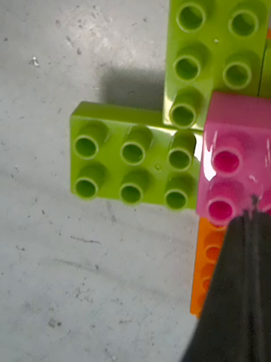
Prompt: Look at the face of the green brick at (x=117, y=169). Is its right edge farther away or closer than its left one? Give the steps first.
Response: Normal (right, down, forward): x=-0.26, y=0.62, z=-0.74
Result: closer

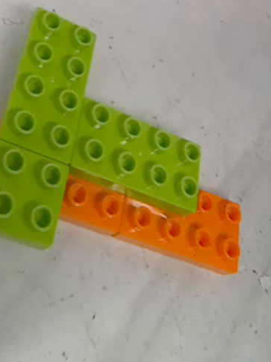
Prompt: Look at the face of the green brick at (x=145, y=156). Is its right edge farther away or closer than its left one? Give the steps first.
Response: Normal (right, down, forward): x=0.52, y=-0.20, z=-0.83
Result: farther away

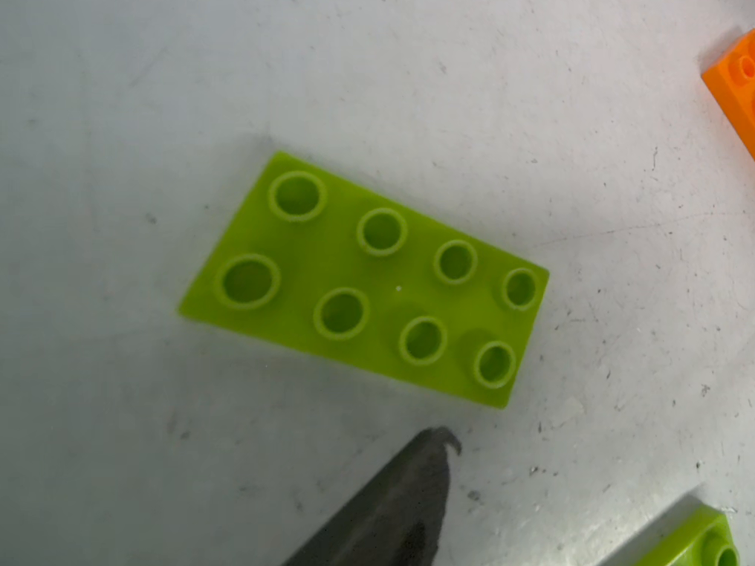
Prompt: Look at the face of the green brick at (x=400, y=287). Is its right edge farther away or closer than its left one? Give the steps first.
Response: Normal (right, down, forward): x=0.16, y=0.00, z=-0.99
Result: farther away

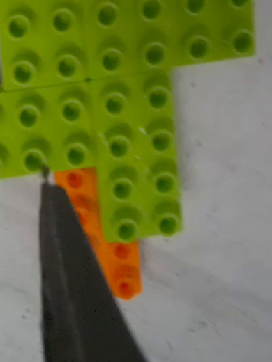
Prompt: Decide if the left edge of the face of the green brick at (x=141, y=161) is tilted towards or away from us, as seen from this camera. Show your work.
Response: Normal (right, down, forward): x=0.25, y=0.51, z=-0.82
Result: towards

